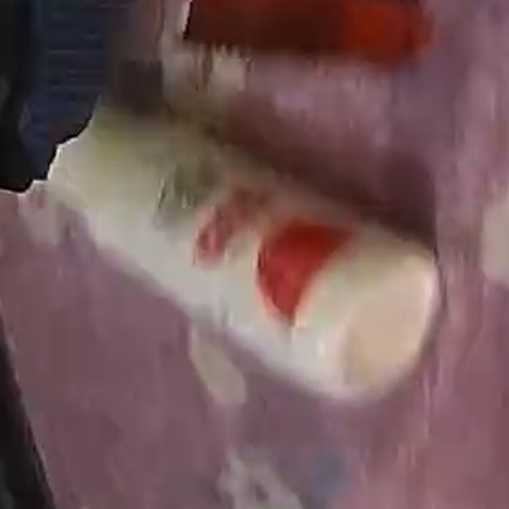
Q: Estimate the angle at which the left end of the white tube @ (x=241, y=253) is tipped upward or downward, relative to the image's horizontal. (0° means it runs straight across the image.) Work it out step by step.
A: Ends: left (x=73, y=135); right (x=419, y=356)
Result: up by 33 deg
